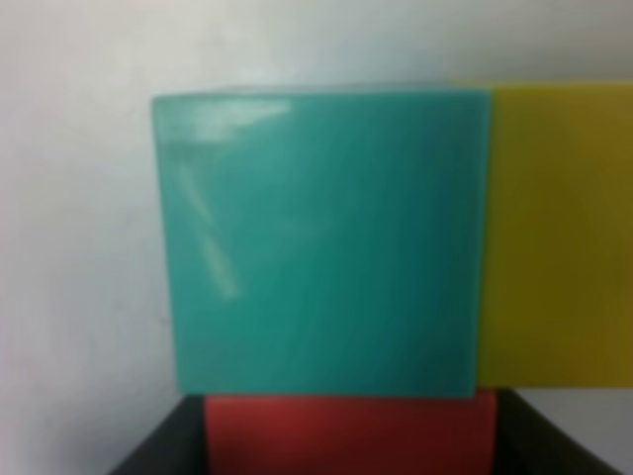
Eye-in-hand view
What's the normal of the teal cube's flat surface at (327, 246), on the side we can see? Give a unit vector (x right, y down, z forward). (-0.03, 0.28, -0.96)
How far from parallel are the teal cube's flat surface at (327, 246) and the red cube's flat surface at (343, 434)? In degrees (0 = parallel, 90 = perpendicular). 4°
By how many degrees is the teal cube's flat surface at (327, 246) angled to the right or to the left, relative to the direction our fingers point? to the left by 2°
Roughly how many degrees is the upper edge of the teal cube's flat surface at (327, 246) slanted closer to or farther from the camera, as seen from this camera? closer to the camera by 17°
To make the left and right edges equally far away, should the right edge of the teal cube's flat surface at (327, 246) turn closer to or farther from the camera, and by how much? turn it farther from the camera by 1°
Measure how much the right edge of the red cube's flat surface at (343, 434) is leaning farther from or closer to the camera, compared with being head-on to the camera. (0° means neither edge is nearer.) closer to the camera by 1°
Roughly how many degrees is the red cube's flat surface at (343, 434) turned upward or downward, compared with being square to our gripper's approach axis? upward by 9°
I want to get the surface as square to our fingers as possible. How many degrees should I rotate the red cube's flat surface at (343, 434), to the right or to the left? turn it to the right by 3°
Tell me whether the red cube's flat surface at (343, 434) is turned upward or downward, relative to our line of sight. downward
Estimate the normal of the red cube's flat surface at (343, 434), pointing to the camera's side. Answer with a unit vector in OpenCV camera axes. (-0.05, 0.22, -0.97)
